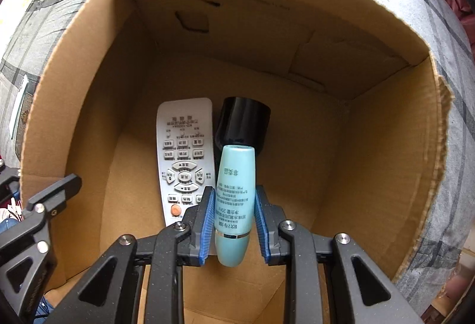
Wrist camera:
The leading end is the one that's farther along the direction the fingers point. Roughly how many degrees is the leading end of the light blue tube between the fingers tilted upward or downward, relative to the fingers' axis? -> 74° up.
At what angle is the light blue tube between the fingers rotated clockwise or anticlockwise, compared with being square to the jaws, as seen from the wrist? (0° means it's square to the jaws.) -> 4° clockwise.
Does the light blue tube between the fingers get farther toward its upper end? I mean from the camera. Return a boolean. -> False
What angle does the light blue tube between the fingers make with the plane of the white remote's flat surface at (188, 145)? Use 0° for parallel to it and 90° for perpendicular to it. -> 1°.
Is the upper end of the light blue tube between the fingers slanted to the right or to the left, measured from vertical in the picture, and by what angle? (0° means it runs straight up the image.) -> 4° right.
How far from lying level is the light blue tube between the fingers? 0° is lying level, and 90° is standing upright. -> 1°.
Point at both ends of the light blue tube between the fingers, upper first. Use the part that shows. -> (239, 145) and (230, 266)
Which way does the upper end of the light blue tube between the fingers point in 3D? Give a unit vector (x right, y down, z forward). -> x=0.07, y=-0.99, z=-0.07
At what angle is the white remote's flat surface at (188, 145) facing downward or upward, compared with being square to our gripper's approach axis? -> 16° up.
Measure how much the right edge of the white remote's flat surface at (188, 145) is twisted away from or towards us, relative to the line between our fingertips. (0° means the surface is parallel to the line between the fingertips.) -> 3° towards.
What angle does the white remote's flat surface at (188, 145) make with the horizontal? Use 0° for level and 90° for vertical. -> 2°.
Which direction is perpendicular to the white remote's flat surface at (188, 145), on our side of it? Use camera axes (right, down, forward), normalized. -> x=-0.04, y=0.08, z=-1.00
